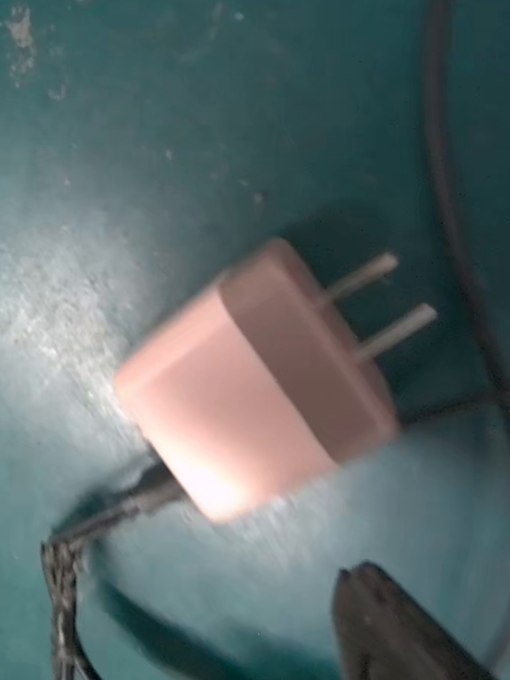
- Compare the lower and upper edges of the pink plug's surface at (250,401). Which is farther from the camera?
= lower
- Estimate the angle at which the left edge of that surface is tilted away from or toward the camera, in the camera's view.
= away by 5 degrees
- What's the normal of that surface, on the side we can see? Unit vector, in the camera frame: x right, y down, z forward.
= (-0.07, 0.30, -0.95)
